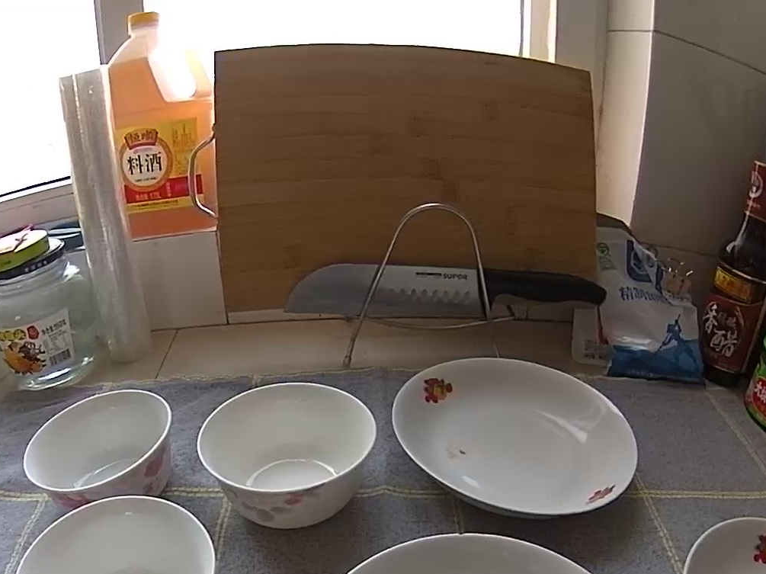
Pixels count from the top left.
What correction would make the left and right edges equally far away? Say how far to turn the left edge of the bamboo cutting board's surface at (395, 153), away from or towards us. Turn it away from us by 10°.
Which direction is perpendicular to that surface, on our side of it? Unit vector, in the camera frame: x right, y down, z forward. [0.15, 0.07, -0.99]
